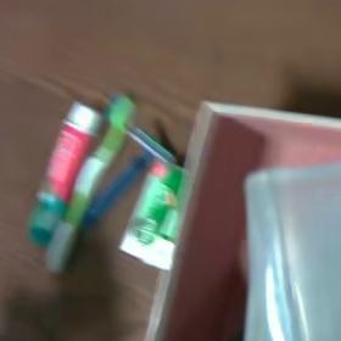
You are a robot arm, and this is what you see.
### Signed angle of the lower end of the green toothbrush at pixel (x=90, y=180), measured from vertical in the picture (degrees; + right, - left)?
-26

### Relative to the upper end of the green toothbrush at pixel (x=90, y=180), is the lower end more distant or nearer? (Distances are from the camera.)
more distant

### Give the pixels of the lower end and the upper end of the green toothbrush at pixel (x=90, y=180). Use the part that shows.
(x=46, y=270) and (x=130, y=98)

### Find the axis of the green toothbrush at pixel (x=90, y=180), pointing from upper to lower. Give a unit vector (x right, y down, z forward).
x=-0.39, y=0.92, z=0.08

